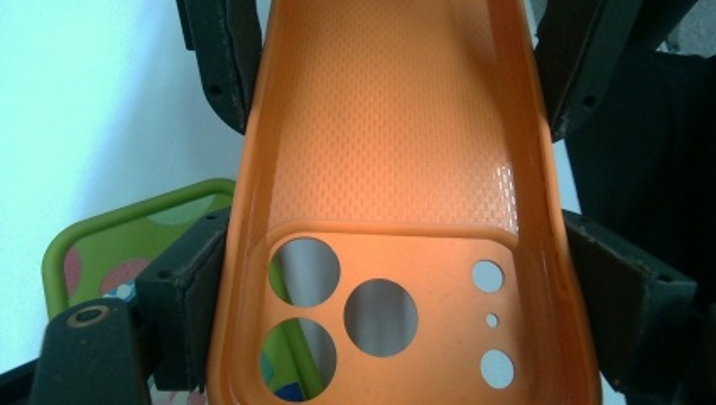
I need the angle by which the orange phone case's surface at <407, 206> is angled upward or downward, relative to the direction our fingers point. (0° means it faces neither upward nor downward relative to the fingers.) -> Up by 38 degrees.
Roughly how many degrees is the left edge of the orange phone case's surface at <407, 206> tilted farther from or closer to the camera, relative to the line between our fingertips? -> Closer by 2 degrees.
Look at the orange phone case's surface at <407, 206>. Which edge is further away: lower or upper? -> Upper.
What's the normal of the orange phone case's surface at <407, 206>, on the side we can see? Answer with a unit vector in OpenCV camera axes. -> [0.03, -0.35, -0.93]
